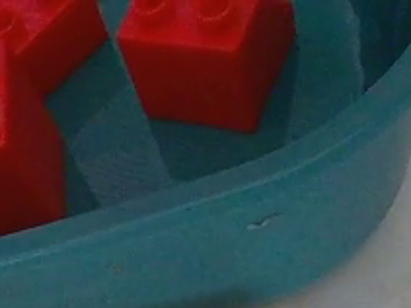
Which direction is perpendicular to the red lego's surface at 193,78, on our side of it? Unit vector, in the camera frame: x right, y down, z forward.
(-0.33, 0.78, -0.53)

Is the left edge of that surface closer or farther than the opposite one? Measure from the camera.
farther

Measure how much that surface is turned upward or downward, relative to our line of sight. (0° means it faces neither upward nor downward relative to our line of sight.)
52 degrees down

